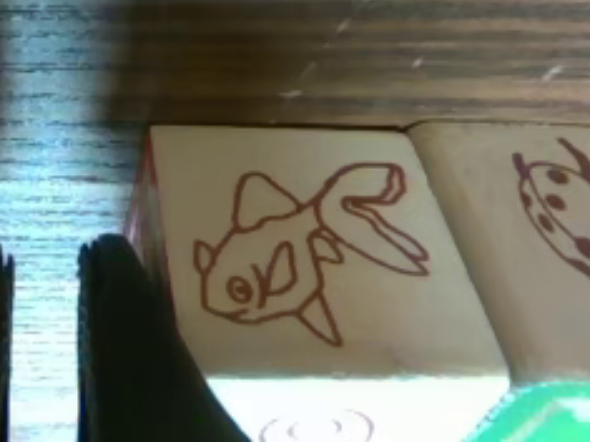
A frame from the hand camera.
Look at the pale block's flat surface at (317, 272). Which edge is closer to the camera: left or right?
the left edge

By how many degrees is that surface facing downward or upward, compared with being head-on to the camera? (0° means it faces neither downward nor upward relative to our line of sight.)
upward by 33 degrees

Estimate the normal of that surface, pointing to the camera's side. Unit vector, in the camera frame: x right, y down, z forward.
x=0.26, y=-0.57, z=-0.78

